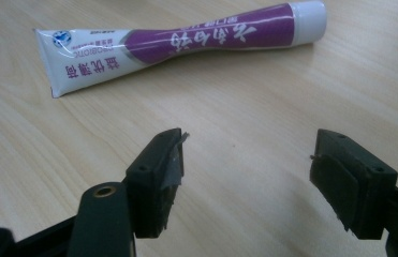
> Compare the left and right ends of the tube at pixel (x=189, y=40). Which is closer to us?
Right
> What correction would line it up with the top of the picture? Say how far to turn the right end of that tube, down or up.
Turn it 9° down
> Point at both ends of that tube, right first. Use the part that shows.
(x=325, y=19) and (x=38, y=65)
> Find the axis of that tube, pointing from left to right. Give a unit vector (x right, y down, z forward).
[0.98, -0.15, -0.14]
